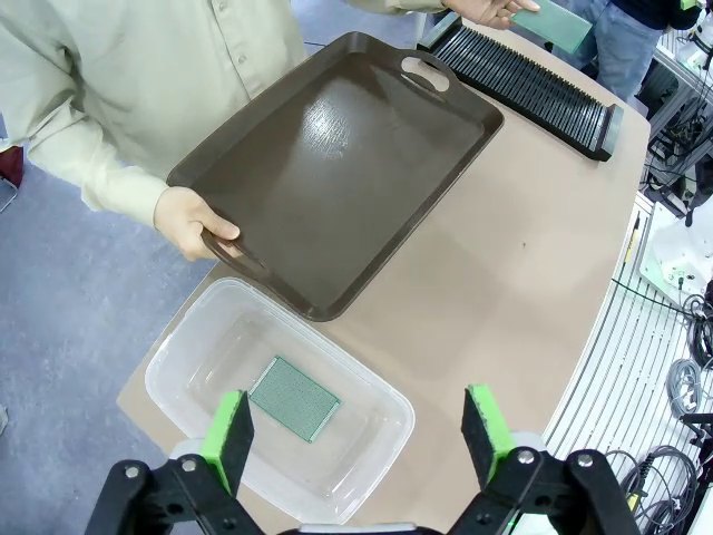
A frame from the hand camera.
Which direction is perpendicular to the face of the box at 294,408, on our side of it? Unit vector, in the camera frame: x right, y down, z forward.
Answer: [0.03, -0.32, -0.95]
